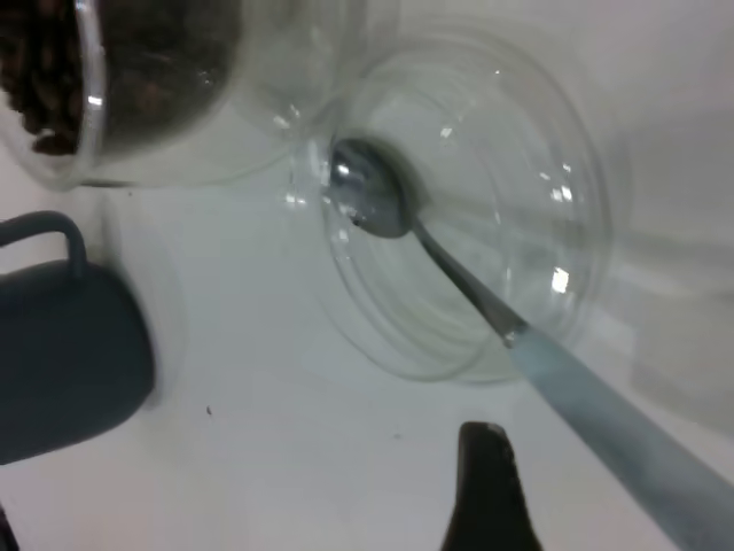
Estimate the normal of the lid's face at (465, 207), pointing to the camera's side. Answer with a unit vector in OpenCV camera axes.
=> [-0.72, 0.28, -0.63]
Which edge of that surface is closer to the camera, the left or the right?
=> Right.
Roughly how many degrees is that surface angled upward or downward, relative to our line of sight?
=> 16 degrees down.
